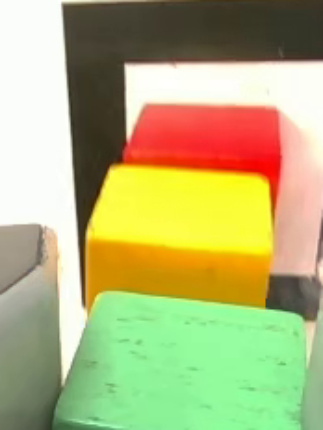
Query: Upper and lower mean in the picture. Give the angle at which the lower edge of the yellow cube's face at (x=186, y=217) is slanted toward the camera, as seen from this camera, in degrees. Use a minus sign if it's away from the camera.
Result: 60
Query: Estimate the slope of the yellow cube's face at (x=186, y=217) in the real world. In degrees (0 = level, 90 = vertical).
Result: 87 degrees
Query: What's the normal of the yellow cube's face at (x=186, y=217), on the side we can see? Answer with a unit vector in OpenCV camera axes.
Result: x=0.05, y=-0.87, z=-0.49
